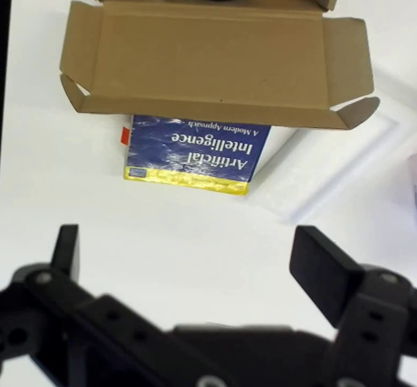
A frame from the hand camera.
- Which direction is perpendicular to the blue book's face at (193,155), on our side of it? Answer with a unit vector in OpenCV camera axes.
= x=0.09, y=0.66, z=-0.74
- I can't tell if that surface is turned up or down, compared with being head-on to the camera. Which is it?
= down
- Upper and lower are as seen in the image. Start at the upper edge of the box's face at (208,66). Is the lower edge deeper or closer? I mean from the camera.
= closer
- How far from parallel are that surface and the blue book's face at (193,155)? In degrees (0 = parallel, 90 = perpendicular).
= 62 deg
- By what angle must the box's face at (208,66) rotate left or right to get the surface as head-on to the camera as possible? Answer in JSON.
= {"turn": "left", "degrees": 12}
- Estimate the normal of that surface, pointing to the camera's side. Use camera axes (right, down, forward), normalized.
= x=0.19, y=-0.34, z=-0.92
